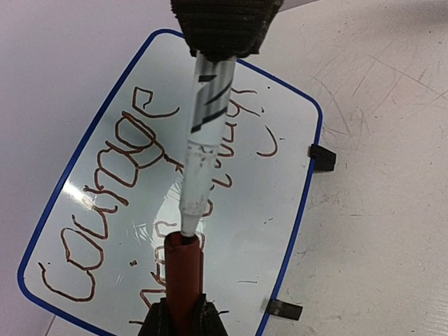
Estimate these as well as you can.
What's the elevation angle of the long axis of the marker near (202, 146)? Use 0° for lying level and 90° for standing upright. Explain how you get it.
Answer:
Ends: upper (217, 55); lower (187, 236)
Axis, lower to upper (right, down, forward): x=0.19, y=-0.90, z=-0.38
Up: x=-0.57, y=-0.53, z=-0.63
Result: 38°
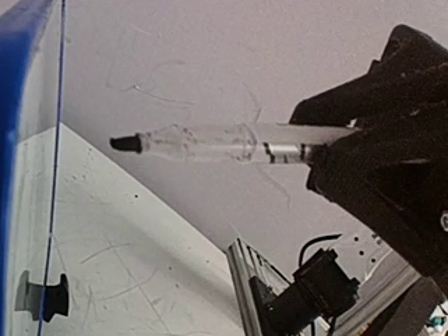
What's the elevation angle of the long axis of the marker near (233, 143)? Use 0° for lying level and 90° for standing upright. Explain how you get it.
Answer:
Ends: left (111, 148); right (357, 142)
Axis, right to left (right, down, forward): x=-0.83, y=0.05, z=-0.56
Up: x=0.67, y=-0.72, z=-0.15
Result: 31°
